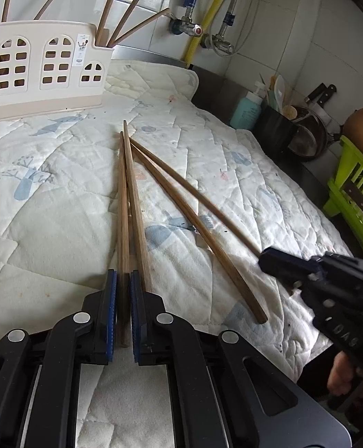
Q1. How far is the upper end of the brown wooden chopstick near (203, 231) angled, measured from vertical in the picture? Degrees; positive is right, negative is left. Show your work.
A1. Ends: upper (131, 146); lower (265, 322)
Result: -37

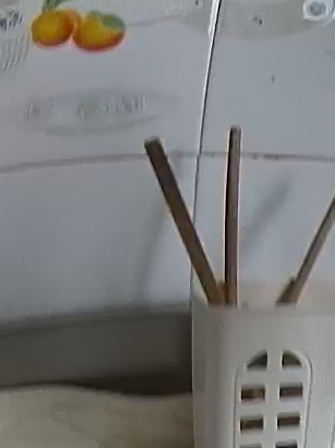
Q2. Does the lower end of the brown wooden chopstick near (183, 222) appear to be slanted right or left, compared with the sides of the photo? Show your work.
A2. Ends: lower (218, 306); upper (150, 139)
Result: Right

